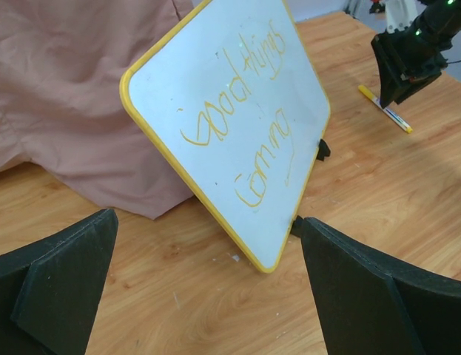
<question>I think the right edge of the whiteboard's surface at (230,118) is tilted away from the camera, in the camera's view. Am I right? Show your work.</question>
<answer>Normal (right, down, forward): x=0.77, y=-0.10, z=-0.63
Result: yes</answer>
